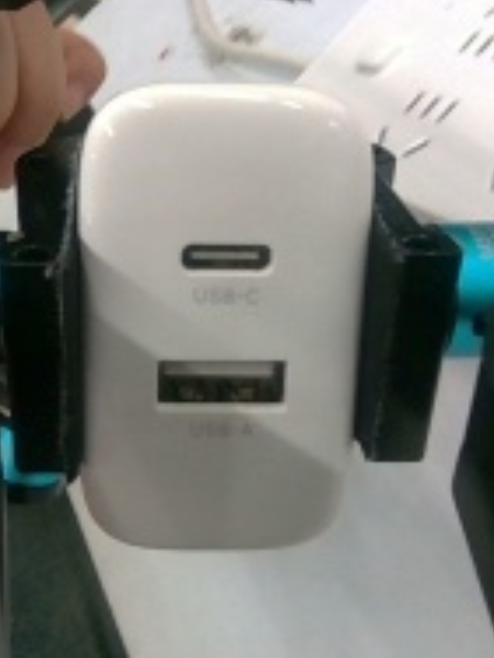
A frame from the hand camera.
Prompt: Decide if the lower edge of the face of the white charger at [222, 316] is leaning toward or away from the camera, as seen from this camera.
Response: away from the camera

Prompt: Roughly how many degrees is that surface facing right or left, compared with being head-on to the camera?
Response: right by 5 deg

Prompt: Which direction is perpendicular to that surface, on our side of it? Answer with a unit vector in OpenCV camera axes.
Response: x=0.11, y=0.28, z=-0.95

